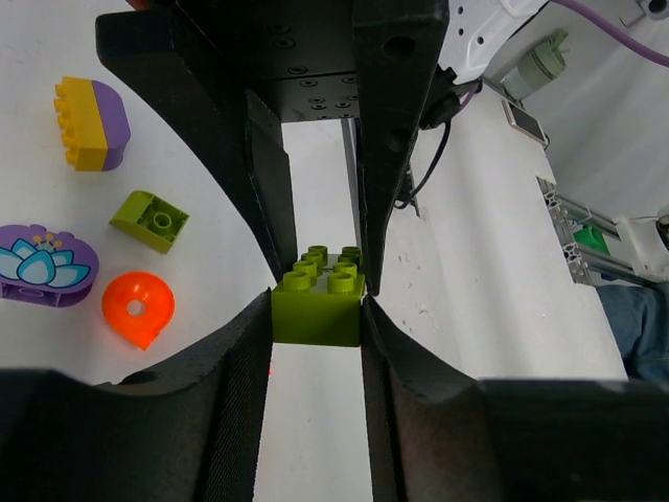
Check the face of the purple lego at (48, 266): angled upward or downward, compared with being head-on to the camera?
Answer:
upward
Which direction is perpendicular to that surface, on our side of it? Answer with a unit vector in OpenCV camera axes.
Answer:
(0.58, -0.40, -0.71)
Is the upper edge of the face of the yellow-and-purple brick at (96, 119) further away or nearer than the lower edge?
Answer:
further away
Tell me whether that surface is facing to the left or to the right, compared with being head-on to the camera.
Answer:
to the right
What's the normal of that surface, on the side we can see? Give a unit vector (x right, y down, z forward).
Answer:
(0.56, -0.38, -0.73)
